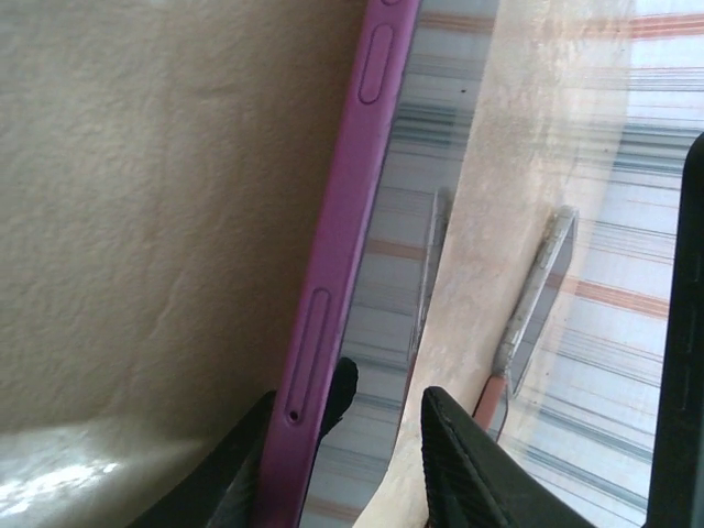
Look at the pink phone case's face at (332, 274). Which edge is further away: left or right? The left edge
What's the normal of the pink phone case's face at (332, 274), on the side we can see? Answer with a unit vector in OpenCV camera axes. (-0.20, -0.03, -0.98)
